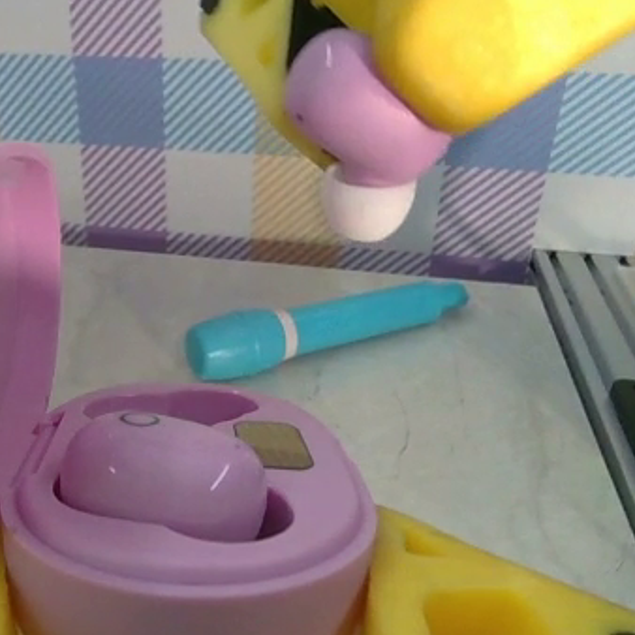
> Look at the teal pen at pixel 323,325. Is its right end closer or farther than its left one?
Farther
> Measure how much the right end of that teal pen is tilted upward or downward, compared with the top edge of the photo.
Up by 13°
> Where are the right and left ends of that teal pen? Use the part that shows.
466,291 and 187,358
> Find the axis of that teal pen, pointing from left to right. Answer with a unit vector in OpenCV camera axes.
(0.81, -0.19, 0.55)
